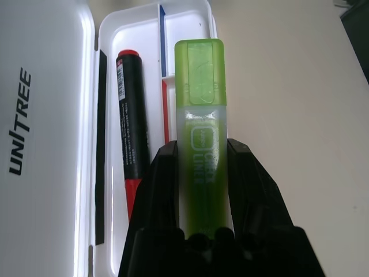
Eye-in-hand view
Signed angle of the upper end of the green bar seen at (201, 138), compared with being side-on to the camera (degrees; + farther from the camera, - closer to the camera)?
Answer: 1
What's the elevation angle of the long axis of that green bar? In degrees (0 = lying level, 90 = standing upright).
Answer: 12°.
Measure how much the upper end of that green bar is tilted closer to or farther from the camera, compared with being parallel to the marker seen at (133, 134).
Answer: 12° closer to the camera.
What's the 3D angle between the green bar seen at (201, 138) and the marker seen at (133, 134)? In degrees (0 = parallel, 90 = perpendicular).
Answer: 13°.
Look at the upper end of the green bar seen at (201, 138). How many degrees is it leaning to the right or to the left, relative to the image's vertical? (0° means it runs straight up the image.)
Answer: 1° to the left.
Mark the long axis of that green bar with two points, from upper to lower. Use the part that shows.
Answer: (199, 39) and (203, 237)
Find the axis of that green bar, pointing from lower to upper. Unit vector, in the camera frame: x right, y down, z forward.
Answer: x=-0.02, y=-1.00, z=0.02
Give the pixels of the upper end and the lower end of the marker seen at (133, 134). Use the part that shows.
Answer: (132, 49) and (134, 218)
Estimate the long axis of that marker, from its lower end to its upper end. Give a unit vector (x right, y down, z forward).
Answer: x=-0.07, y=-0.97, z=0.24
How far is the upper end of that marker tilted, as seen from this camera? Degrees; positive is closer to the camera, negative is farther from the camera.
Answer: -17
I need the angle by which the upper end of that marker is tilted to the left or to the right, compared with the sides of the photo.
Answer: 1° to the left.
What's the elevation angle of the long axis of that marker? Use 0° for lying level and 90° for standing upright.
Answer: 0°.
